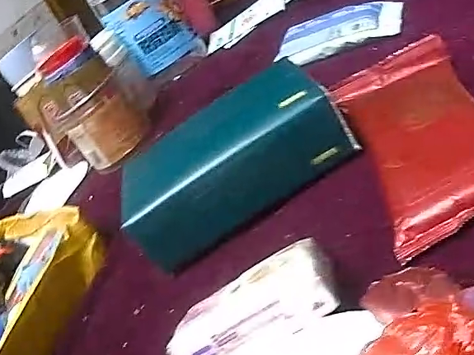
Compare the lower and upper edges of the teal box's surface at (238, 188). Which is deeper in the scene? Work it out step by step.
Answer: Normal (right, down, forward): (0.18, 0.45, -0.88)
Result: Lower
